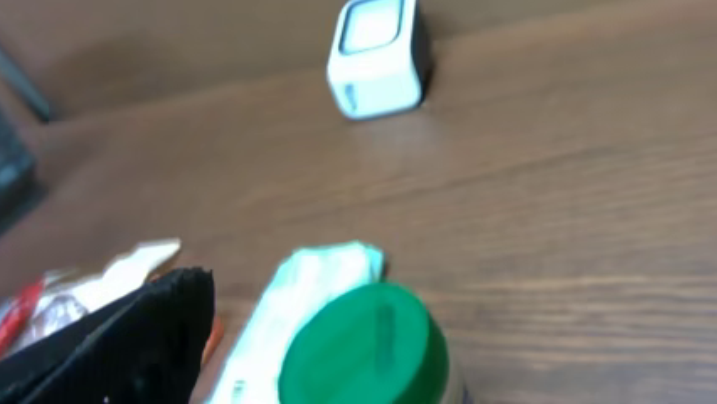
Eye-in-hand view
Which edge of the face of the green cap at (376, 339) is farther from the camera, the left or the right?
left

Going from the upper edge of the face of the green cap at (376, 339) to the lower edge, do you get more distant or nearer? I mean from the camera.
nearer

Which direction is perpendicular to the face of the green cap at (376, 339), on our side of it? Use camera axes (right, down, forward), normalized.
(-0.44, -0.70, -0.56)

